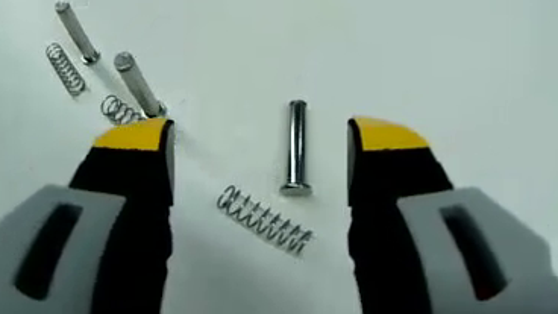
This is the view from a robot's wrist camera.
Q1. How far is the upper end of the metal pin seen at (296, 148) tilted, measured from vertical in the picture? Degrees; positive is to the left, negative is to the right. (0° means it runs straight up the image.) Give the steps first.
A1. Ends: upper (297, 100); lower (295, 196)
Result: -2

